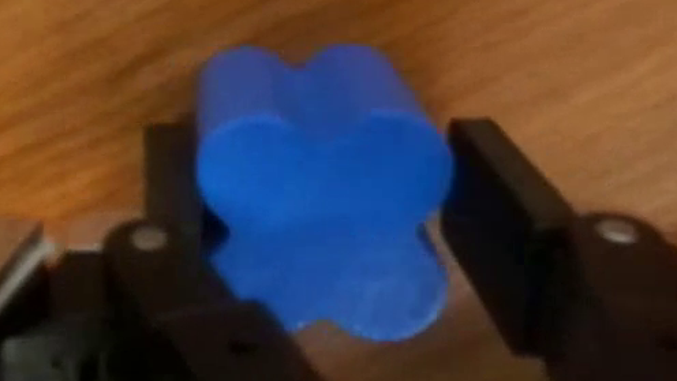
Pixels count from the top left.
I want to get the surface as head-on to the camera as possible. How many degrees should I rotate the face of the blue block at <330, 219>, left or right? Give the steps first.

Normal (right, down, forward): [0.22, 0.39, -0.89]
Result: turn it left by 13°

